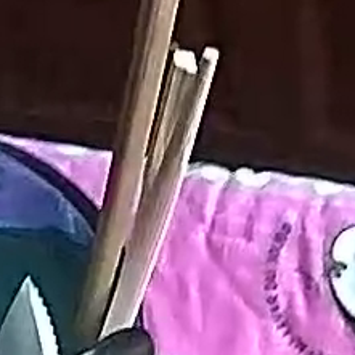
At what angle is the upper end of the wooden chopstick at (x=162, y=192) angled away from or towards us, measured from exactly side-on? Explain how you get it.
Ends: upper (x=209, y=45); lower (x=113, y=338)
Axis, lower to upper (right, down, forward): [0.26, -0.77, -0.58]
Result: Towards us by 38 degrees

